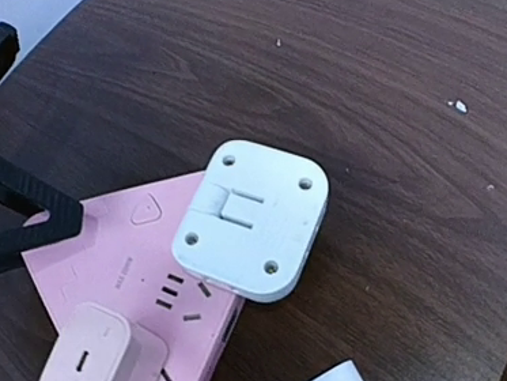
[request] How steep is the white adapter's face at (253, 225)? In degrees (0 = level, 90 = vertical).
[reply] 8 deg
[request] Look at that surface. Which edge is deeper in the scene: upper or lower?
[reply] upper
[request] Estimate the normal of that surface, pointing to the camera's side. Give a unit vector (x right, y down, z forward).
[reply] (-0.12, -0.46, -0.88)
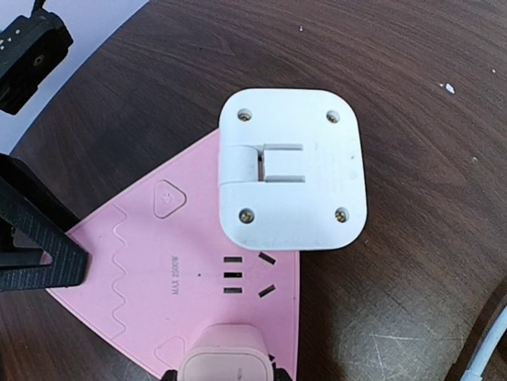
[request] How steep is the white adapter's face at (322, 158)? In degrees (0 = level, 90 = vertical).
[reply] 21 deg
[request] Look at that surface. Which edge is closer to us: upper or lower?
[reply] lower
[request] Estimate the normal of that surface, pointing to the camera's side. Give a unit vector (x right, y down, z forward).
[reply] (0.05, -0.28, -0.96)
